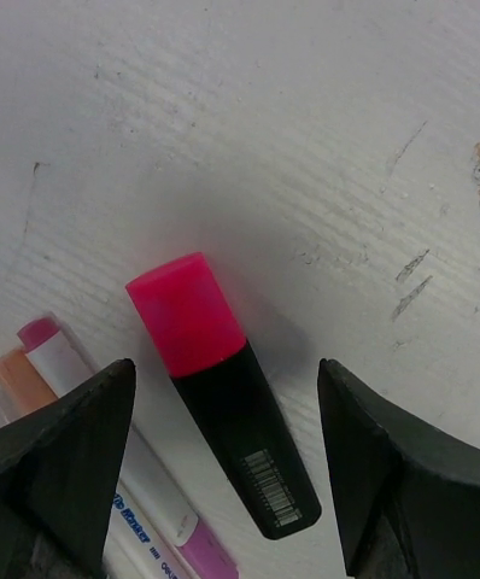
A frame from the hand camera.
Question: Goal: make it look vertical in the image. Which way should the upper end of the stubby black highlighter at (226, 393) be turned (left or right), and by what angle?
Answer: Turn it right by 27 degrees

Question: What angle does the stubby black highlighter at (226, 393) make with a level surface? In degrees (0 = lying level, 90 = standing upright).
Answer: 3 degrees

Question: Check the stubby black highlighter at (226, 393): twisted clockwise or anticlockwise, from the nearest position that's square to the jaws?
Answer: Anticlockwise

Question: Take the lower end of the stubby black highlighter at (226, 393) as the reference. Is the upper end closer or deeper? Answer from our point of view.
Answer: Closer

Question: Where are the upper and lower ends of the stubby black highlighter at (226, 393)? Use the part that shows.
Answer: (161, 266) and (299, 532)

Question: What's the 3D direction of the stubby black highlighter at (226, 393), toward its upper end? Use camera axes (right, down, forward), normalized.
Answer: x=-0.41, y=-0.87, z=-0.25

